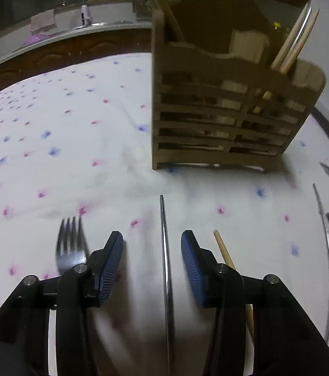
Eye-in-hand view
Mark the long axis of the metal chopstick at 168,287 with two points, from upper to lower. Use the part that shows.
161,194 and 172,375
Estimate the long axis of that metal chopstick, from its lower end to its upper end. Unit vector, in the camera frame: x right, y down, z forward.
x=-0.08, y=-0.85, z=0.53
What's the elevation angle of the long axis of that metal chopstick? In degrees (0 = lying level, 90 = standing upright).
0 degrees.
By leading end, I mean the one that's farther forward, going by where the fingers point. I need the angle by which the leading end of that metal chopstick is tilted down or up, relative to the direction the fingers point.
43 degrees up.
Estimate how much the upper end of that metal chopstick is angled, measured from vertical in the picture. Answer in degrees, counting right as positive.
-3
